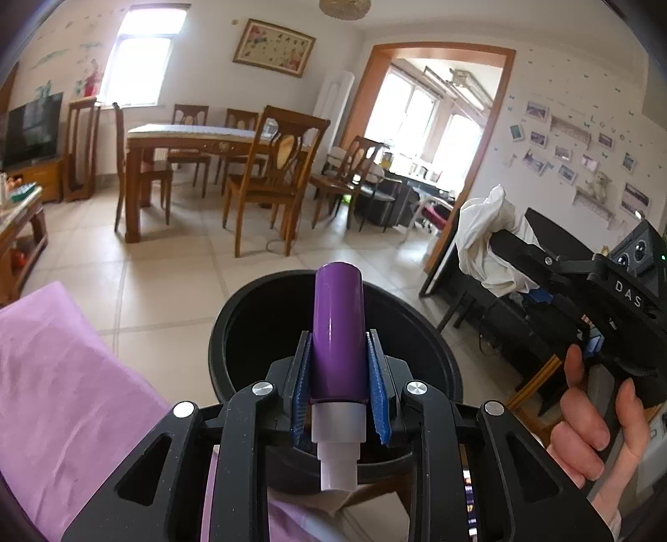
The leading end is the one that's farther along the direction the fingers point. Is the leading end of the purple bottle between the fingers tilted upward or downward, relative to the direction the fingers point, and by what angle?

39° upward

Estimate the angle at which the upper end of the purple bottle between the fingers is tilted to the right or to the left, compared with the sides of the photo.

2° to the left

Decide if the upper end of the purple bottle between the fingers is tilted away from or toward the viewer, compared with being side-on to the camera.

away from the viewer

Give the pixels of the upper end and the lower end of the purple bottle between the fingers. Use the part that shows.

336,262 and 342,491

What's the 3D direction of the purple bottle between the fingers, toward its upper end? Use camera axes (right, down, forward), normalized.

(-0.02, -0.80, 0.61)

